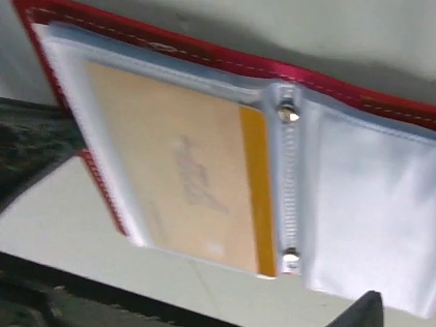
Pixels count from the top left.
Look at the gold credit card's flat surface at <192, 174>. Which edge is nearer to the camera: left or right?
The right edge.
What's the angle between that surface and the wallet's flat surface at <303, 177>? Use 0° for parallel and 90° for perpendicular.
4 degrees.
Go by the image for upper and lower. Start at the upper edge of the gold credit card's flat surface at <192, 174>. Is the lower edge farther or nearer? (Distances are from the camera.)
Farther.
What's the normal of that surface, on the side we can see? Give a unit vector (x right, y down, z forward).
(-0.45, 0.58, -0.68)
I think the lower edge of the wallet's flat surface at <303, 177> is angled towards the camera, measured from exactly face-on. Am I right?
No.
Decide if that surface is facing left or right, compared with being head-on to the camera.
Left.
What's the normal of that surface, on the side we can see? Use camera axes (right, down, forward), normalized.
(-0.39, 0.62, -0.68)
